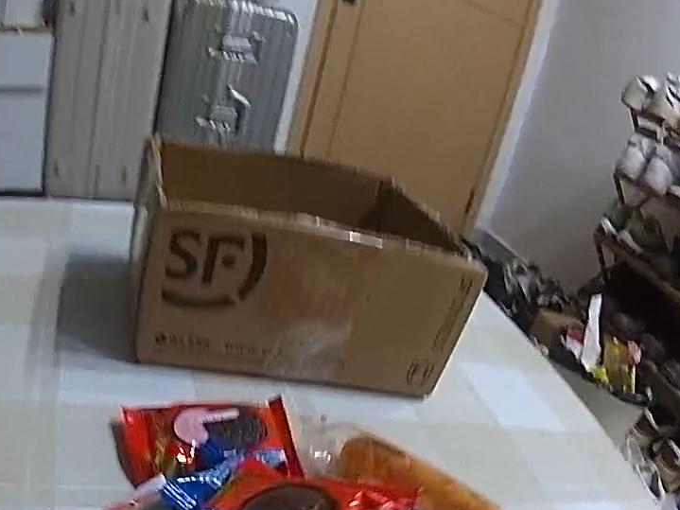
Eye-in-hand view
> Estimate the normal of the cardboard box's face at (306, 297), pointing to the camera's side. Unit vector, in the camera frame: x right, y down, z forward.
[0.25, 0.37, -0.90]
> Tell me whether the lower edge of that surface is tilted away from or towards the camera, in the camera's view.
away from the camera
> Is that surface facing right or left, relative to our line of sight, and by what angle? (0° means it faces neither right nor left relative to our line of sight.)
13 deg right
